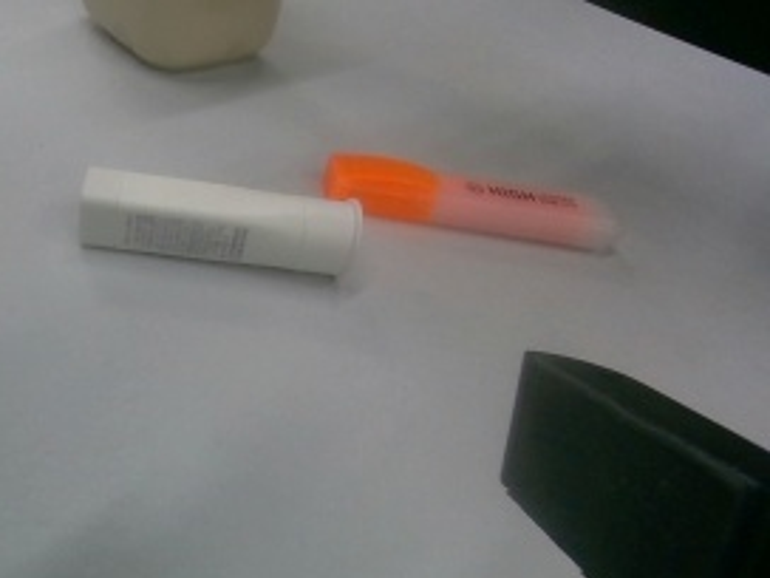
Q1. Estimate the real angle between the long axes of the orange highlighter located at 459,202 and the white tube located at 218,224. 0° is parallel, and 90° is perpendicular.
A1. 5 degrees

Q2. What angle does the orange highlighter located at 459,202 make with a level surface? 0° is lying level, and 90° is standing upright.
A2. 1 degree

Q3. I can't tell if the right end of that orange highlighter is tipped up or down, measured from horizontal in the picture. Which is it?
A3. Down

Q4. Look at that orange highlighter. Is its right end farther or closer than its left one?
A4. Farther

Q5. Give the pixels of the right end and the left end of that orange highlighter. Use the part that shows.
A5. 615,235 and 325,173

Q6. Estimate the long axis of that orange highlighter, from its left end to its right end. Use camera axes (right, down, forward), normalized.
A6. [0.91, 0.20, 0.36]

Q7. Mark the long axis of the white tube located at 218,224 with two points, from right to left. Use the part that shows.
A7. 358,241 and 80,207

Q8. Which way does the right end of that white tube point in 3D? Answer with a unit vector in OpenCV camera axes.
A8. [0.93, 0.13, 0.35]

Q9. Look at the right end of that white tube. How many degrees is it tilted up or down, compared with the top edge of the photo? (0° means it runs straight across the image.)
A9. Down by 7 degrees

